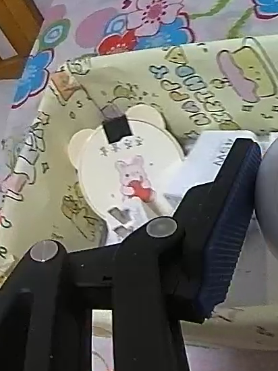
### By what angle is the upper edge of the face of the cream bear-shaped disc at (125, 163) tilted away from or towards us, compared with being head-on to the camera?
8° towards.

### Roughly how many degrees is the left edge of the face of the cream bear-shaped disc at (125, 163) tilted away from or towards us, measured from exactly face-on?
5° towards.

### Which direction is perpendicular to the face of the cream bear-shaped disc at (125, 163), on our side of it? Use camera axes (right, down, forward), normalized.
[0.11, 0.18, -0.98]

